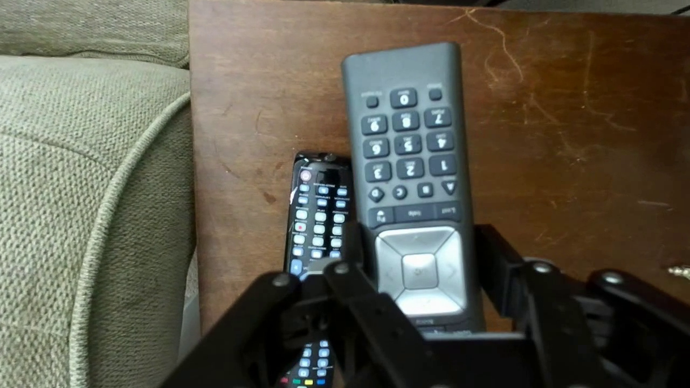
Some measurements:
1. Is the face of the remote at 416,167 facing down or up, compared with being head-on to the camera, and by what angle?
Up by 5°
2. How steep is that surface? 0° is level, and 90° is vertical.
13°
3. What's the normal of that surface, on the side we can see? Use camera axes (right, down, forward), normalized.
[-0.10, -0.03, -0.99]
